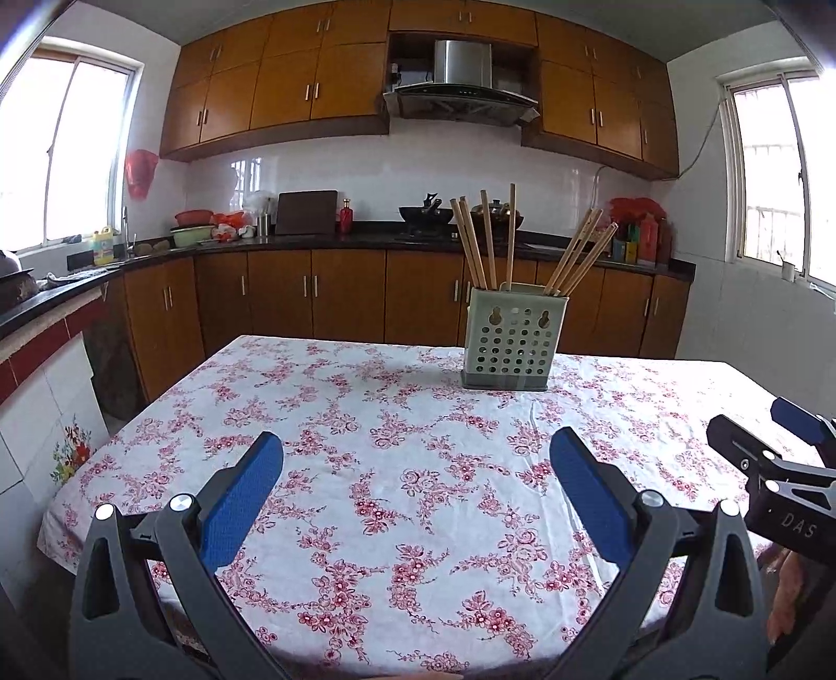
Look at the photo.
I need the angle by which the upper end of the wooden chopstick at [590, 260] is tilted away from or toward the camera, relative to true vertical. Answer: Toward by 7°.
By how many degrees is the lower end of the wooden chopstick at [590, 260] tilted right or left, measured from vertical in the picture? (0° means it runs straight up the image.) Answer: Left by 36°.
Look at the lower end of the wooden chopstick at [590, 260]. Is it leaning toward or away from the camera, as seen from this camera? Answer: Away.
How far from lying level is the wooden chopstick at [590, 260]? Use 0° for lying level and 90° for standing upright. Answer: 61°.
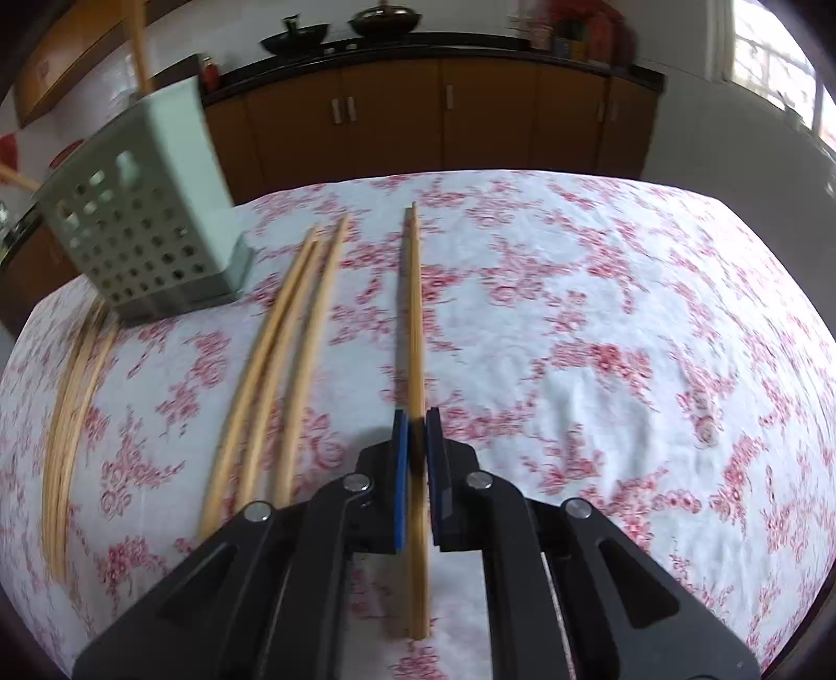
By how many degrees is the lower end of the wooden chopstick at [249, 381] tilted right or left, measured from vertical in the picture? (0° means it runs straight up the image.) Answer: Left by 20°.
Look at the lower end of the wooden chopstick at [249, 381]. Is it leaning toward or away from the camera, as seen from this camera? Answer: Toward.
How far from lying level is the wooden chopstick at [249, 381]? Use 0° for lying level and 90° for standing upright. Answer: 0°.
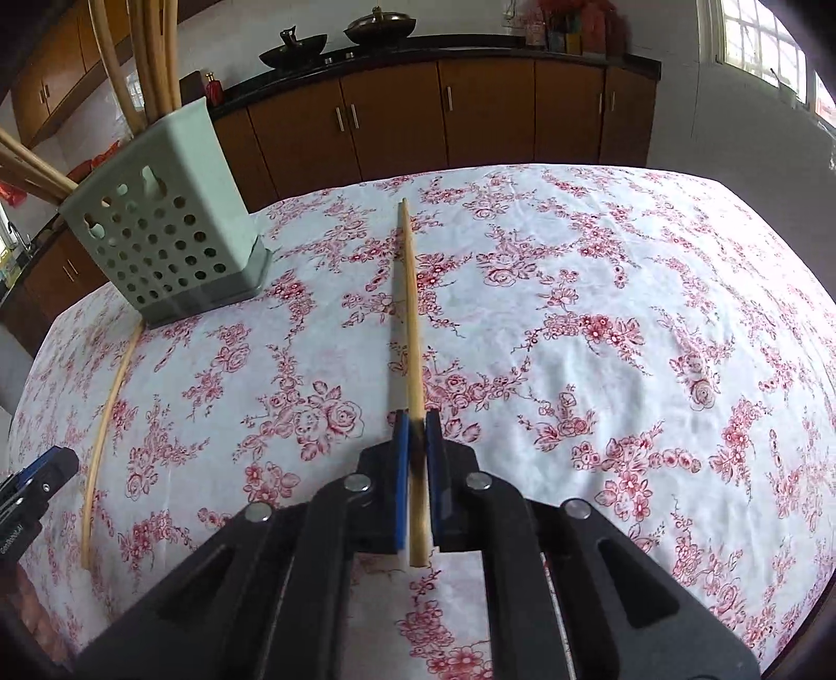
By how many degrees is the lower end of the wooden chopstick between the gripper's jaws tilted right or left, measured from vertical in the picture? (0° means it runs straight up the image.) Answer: Right by 2°.
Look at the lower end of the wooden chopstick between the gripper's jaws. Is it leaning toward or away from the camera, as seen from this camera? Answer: Toward.
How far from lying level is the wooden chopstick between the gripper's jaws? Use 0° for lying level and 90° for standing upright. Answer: 2°.
